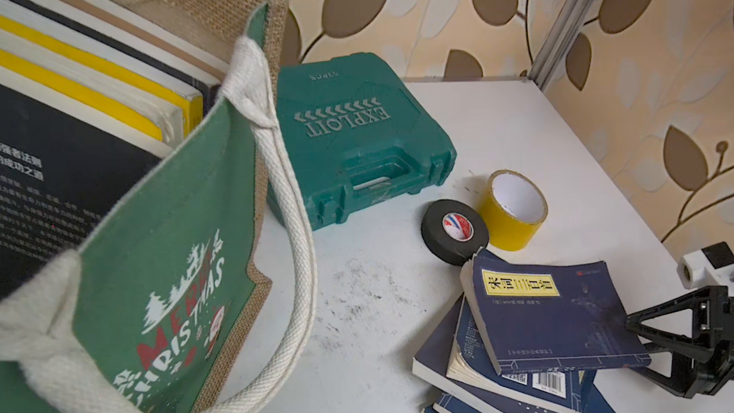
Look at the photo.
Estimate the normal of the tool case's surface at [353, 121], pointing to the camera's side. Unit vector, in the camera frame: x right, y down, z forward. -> (0.23, -0.69, -0.68)
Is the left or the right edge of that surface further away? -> right
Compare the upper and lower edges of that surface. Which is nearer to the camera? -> lower
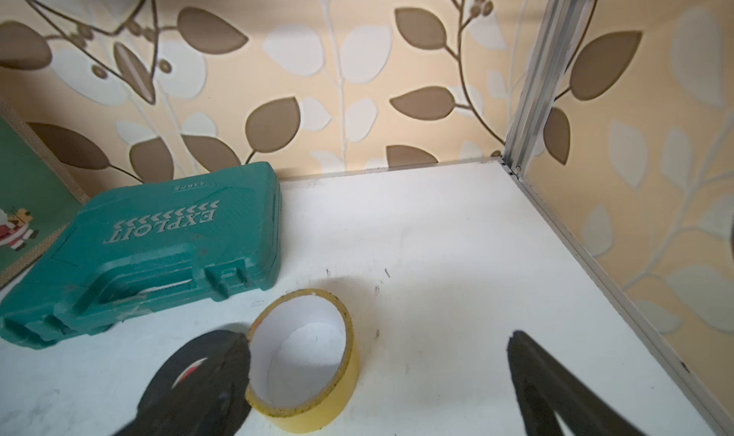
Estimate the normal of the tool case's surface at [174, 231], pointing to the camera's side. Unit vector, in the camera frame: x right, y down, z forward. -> (-0.06, -0.70, -0.71)
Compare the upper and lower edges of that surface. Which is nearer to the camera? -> lower
